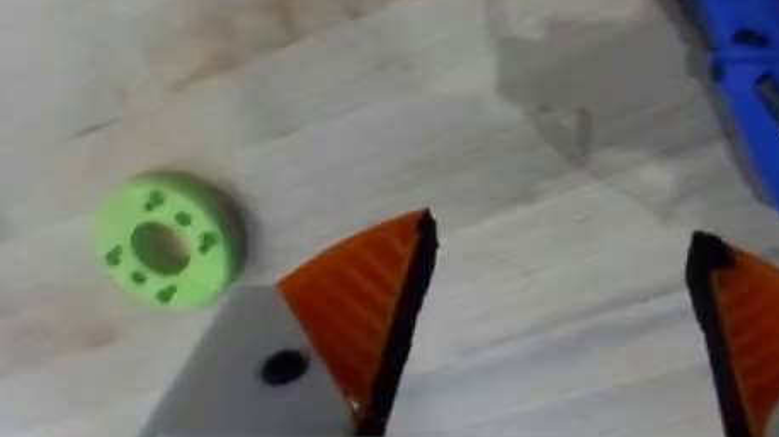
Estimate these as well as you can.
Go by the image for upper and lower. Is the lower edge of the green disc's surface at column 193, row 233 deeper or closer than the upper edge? deeper
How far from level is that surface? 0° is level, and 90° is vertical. 1 degree
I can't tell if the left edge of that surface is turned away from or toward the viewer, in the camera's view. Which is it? away
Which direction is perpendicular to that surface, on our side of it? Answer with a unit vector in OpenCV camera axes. (-0.29, 0.38, -0.88)
